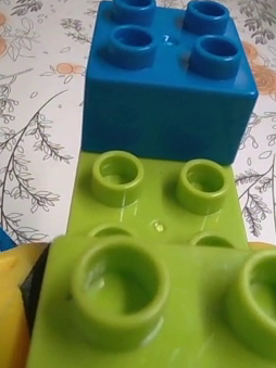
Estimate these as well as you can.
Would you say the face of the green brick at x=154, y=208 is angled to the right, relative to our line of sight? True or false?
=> true
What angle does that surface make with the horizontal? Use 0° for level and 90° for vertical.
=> 2 degrees
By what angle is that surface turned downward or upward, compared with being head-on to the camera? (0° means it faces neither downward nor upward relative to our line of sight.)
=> 36 degrees up
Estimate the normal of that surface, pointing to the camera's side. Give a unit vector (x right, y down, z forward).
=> (0.10, -0.63, -0.77)
